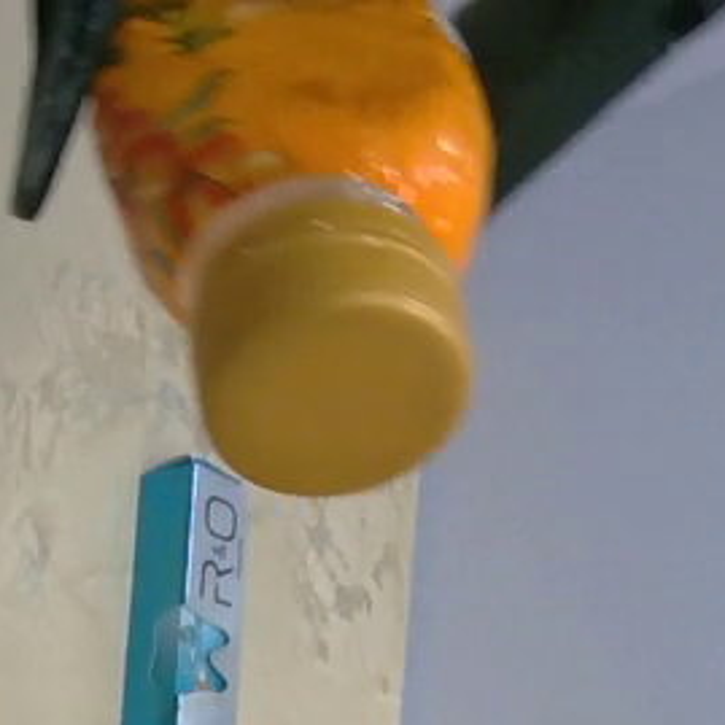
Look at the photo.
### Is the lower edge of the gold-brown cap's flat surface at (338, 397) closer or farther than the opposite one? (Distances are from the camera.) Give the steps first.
Normal (right, down, forward): (0.12, 0.53, -0.84)
Result: farther

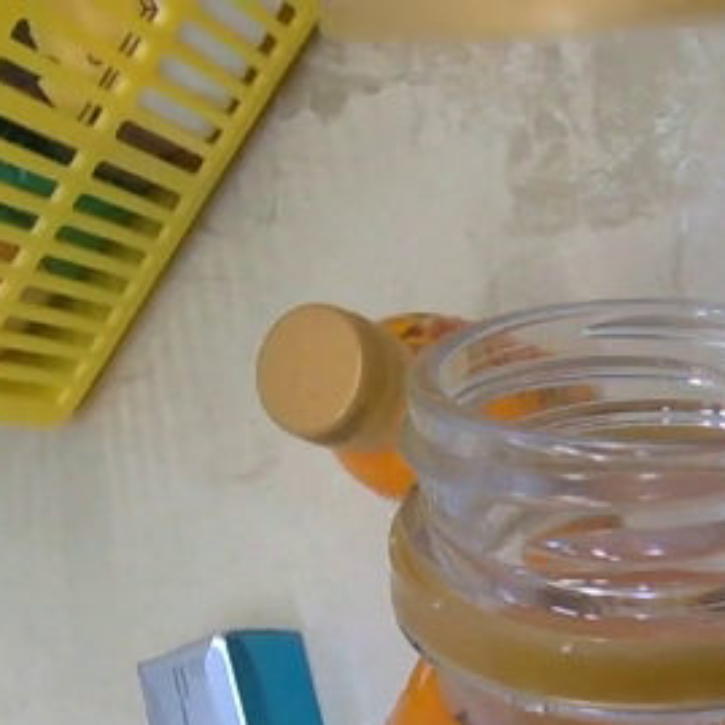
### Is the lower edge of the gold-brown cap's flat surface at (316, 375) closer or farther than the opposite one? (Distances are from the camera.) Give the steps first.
Normal (right, down, forward): (-0.58, -0.20, -0.79)
Result: closer

